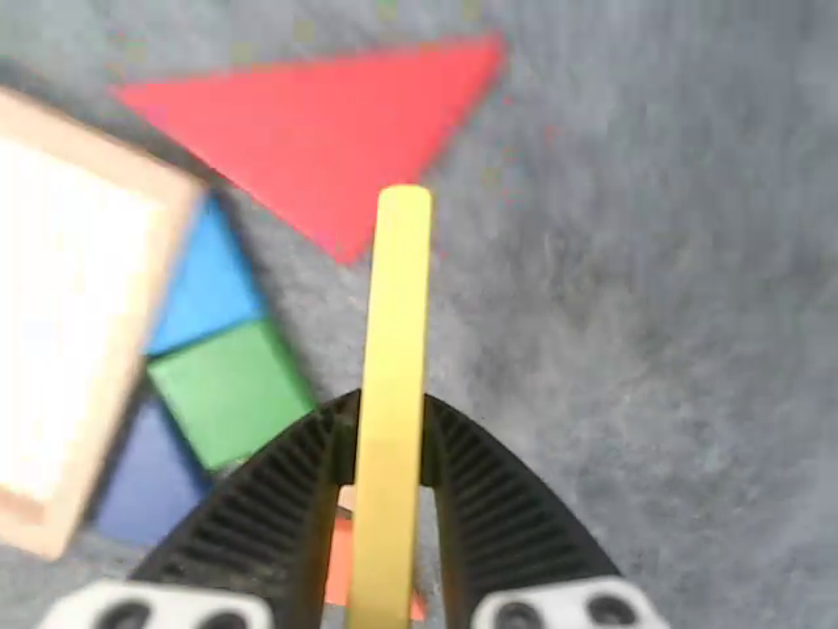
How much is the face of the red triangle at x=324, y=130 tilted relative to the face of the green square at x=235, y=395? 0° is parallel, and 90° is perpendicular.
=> 0°
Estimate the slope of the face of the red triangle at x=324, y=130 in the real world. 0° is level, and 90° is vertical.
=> 2°
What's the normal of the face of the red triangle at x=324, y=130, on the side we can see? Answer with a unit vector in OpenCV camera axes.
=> (0.05, 0.24, -0.97)
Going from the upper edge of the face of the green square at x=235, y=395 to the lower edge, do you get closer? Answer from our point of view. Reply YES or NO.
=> NO
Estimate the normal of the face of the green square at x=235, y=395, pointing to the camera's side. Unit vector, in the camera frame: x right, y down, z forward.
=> (0.04, 0.24, -0.97)
